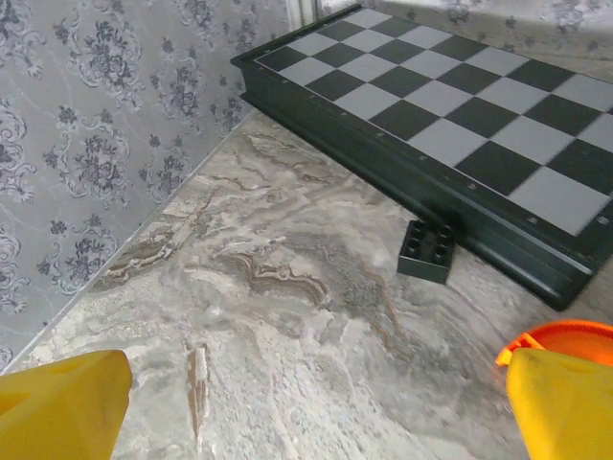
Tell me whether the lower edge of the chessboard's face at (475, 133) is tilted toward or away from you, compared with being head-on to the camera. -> Toward
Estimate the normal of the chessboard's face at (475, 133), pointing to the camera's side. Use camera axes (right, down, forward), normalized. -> x=-0.13, y=-0.64, z=-0.76
